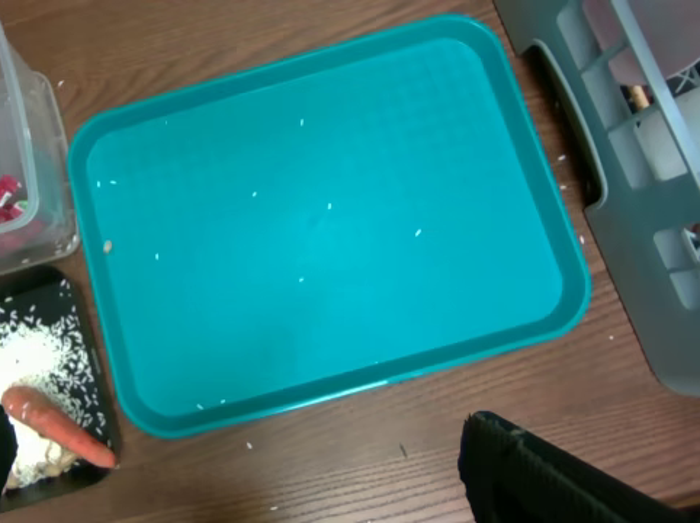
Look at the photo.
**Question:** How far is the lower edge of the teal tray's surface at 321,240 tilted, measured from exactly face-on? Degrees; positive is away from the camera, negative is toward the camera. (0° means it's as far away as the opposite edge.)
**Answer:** -10

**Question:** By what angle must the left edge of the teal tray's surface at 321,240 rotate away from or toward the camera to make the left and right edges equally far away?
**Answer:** Turn it 6° away from the camera

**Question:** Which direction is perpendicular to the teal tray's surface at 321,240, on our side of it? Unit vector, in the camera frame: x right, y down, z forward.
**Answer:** (0.15, -0.13, -0.98)

